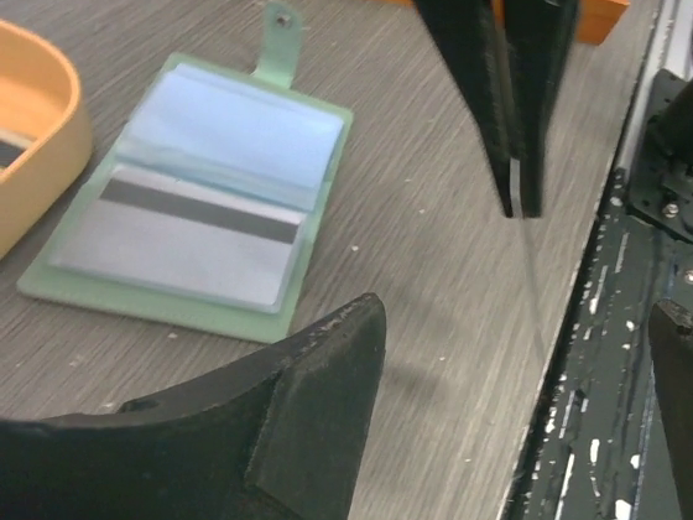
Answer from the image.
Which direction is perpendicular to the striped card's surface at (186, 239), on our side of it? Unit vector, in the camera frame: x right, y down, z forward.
(0.15, -0.47, -0.87)
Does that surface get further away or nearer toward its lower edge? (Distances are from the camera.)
Nearer
